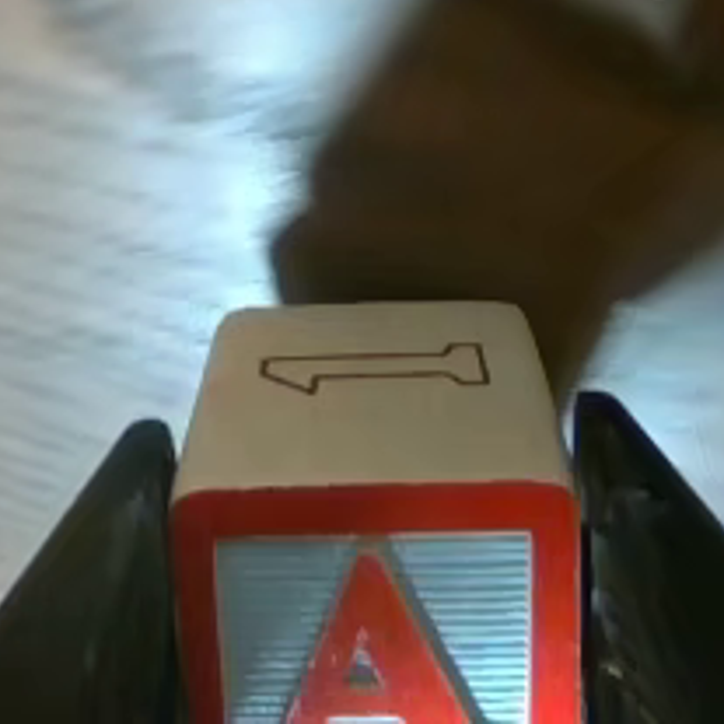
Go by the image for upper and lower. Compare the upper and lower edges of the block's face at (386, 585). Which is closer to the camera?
The upper edge.
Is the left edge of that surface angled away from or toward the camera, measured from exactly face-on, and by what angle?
Toward the camera by 2 deg.
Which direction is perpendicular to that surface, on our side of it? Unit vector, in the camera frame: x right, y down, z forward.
[0.01, 0.40, -0.92]
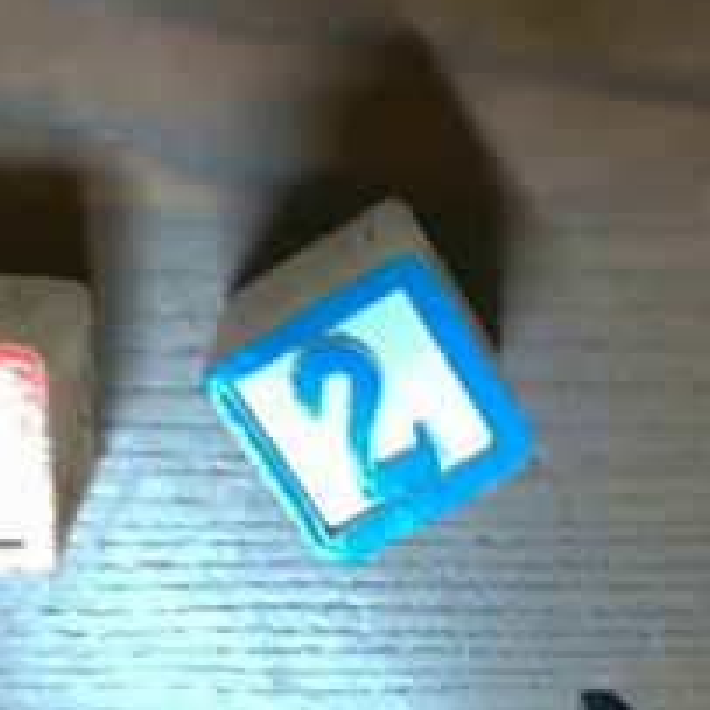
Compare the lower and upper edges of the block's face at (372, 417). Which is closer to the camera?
The upper edge.
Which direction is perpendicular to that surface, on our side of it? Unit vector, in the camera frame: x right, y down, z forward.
[-0.04, 0.29, -0.96]
